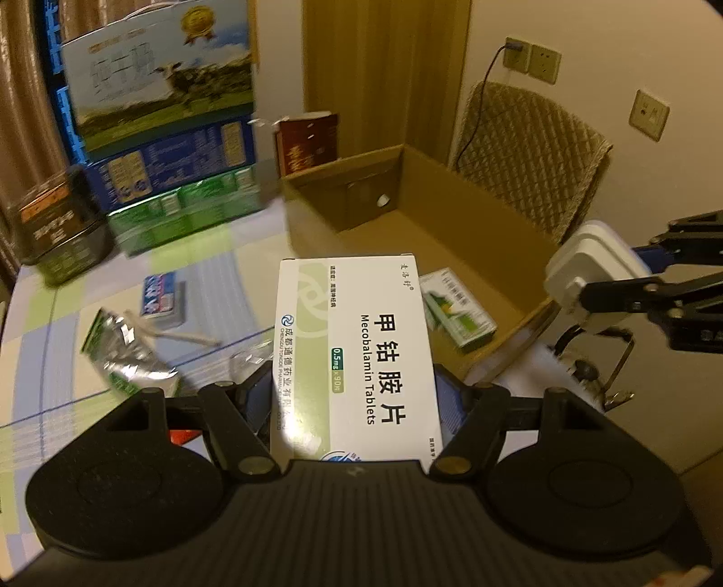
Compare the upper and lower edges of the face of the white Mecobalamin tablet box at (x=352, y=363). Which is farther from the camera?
Upper
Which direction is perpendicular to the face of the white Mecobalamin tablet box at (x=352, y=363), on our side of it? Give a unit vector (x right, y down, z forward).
[0.01, -0.50, -0.86]
